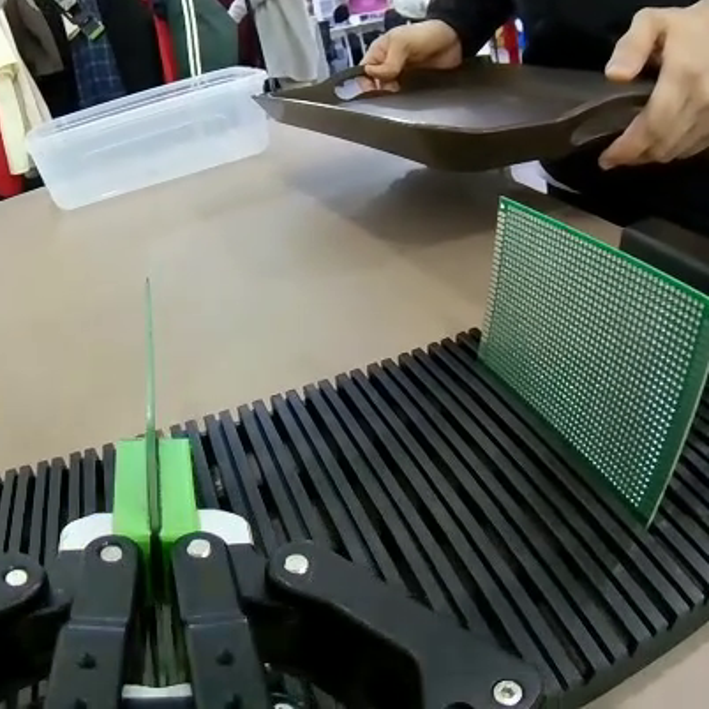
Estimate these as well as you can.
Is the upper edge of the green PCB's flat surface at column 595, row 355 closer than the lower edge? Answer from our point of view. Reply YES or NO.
YES
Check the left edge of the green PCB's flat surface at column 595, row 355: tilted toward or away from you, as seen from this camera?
away from me
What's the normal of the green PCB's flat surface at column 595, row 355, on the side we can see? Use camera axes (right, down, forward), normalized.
[-0.92, 0.10, -0.37]
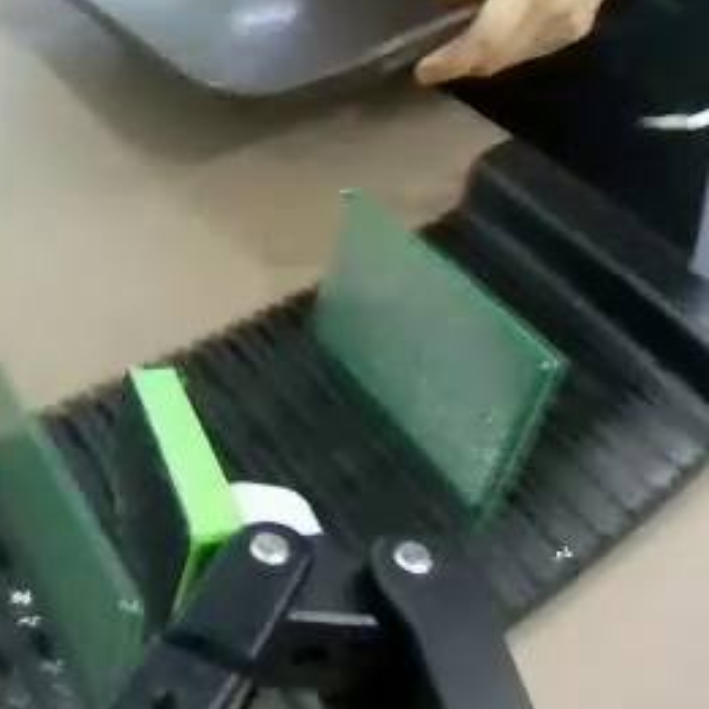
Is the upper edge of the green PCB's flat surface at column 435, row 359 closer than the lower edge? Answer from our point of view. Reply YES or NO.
YES
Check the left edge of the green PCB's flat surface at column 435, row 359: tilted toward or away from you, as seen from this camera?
away from me
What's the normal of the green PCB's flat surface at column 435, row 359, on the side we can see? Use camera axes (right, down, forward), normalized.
[-0.77, 0.26, -0.59]
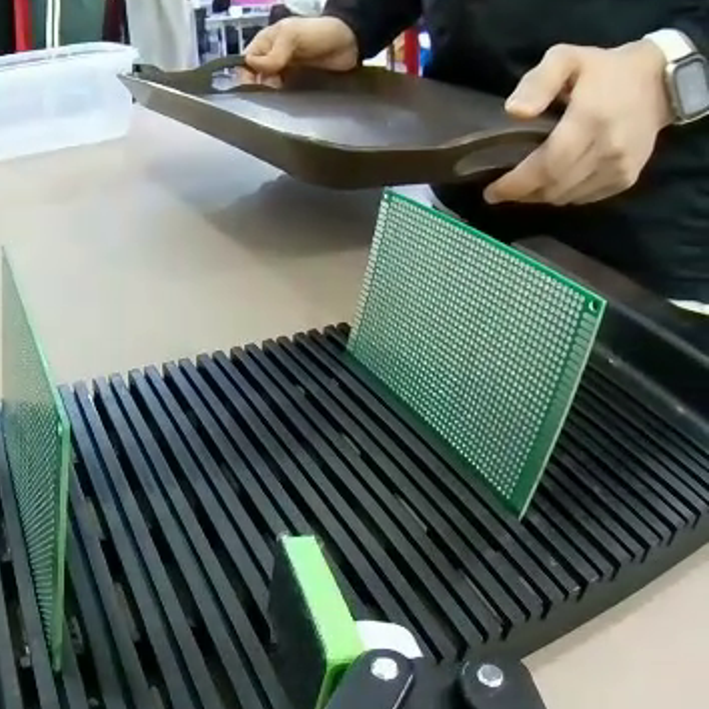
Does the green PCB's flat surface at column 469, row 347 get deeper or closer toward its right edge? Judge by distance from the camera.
closer
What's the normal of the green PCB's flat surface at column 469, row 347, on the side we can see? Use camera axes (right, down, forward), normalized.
[-0.83, 0.01, -0.56]
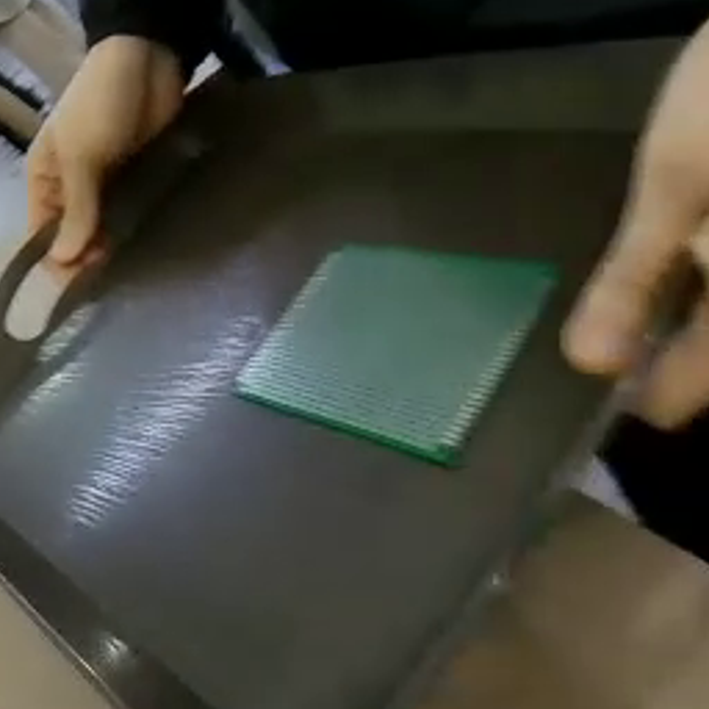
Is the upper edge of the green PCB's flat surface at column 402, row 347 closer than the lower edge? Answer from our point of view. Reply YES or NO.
NO
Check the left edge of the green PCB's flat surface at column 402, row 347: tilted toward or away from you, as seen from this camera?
away from me
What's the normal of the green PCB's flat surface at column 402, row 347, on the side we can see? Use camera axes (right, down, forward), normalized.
[-0.51, -0.65, -0.57]
